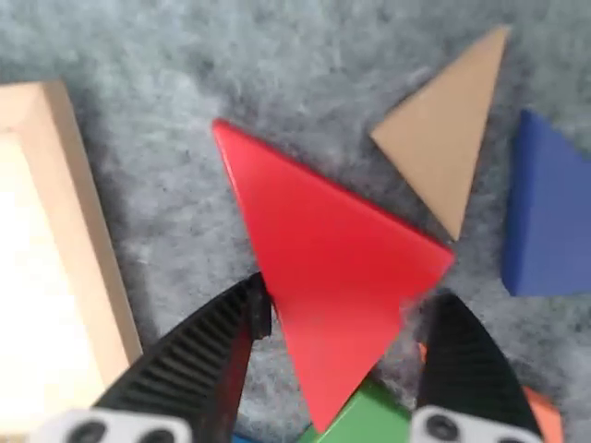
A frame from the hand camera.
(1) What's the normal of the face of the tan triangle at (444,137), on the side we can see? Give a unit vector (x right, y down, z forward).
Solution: (-0.12, 0.36, -0.92)
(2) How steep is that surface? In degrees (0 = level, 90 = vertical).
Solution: 3°.
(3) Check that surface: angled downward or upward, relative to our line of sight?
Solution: Down.
